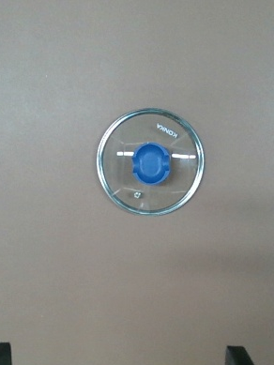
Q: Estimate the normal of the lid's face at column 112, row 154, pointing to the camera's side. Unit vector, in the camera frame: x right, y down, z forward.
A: x=-0.02, y=0.09, z=-1.00
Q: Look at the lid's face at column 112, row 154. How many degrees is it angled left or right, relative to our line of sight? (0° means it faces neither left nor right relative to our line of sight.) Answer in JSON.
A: {"direction": "left", "degrees": 5}
